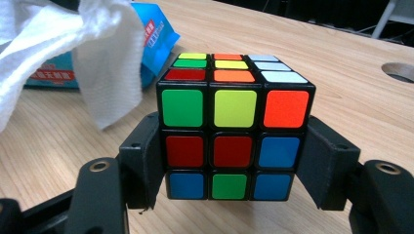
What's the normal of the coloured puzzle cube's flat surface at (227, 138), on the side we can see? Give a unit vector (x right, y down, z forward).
(0.02, 0.45, -0.89)
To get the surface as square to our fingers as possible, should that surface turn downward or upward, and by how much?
Turn it upward by 10 degrees
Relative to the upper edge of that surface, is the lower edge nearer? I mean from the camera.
No
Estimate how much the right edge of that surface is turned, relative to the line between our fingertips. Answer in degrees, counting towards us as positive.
-1
